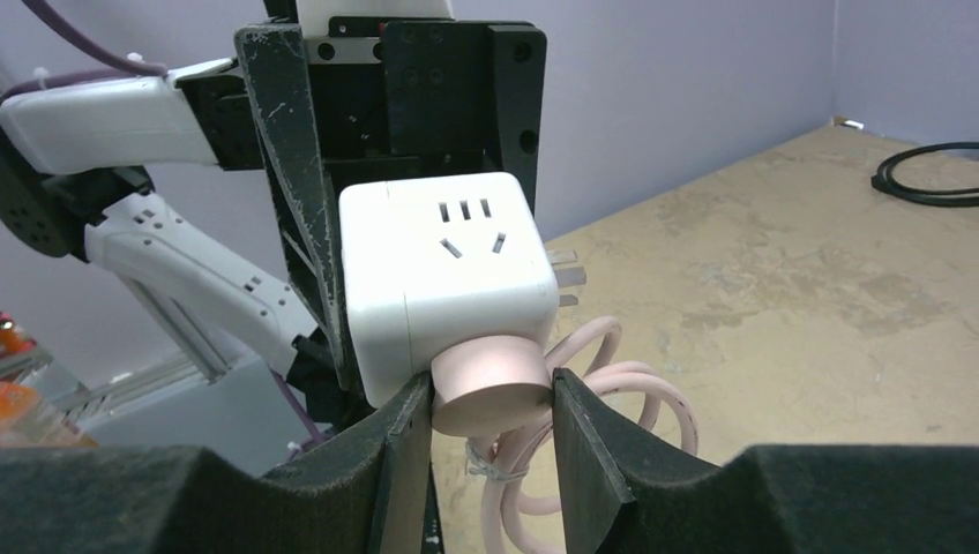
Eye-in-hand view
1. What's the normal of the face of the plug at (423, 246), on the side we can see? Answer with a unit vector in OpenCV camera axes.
x=0.08, y=-0.60, z=-0.80
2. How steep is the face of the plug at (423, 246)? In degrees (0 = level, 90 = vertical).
31 deg
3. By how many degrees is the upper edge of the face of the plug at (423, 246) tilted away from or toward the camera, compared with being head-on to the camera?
40 deg away from the camera
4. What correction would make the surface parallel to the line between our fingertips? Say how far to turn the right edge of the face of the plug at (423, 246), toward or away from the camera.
turn it 5 deg toward the camera
